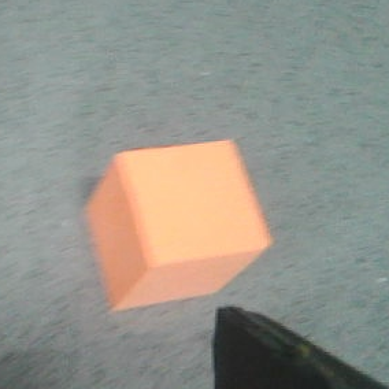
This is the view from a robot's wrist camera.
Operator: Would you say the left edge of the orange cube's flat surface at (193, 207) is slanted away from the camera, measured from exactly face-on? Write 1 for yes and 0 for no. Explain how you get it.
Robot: Normal (right, down, forward): [0.38, -0.48, -0.79]
Result: 0
